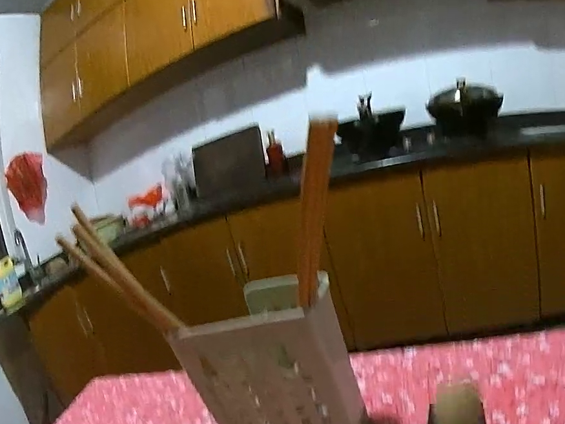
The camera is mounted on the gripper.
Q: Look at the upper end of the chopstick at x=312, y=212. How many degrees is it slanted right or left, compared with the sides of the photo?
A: 5 deg right
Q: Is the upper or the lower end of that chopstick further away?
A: the lower end
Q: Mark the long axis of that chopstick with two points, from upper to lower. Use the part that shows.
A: x=323, y=116 and x=308, y=308
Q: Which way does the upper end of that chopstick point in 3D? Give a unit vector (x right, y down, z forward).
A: x=0.01, y=-0.88, z=-0.48
